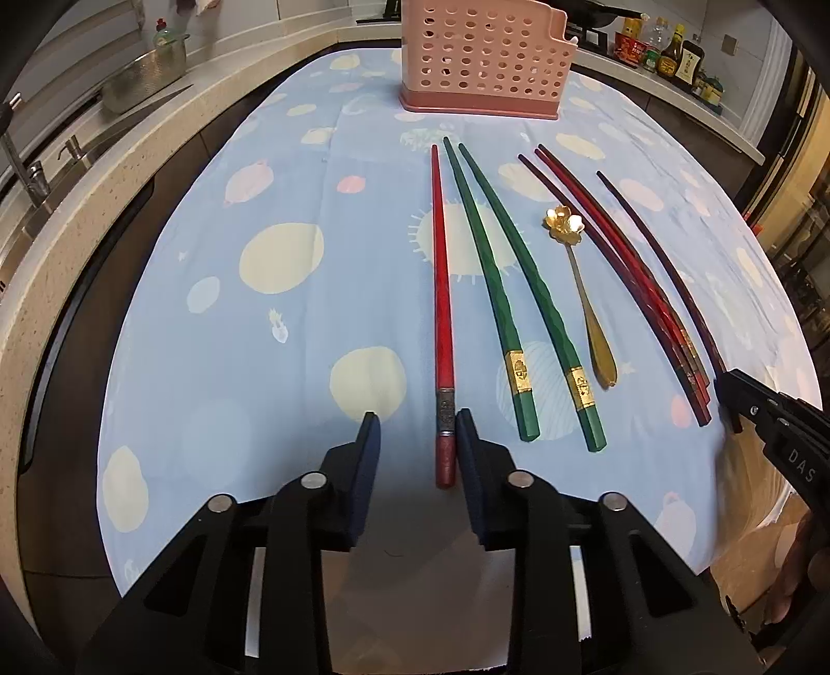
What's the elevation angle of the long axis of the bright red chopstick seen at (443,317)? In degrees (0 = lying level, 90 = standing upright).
0 degrees.

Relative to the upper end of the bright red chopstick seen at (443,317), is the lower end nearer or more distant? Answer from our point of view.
Nearer.

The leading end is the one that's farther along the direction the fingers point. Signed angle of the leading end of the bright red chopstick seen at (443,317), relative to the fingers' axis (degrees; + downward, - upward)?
-47

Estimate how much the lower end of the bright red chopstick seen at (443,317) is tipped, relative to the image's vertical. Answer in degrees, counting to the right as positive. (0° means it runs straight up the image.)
2

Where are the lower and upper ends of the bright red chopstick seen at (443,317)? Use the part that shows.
(446,489) and (433,145)

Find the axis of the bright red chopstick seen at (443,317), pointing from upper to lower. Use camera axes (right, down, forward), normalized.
x=-0.01, y=0.88, z=-0.47

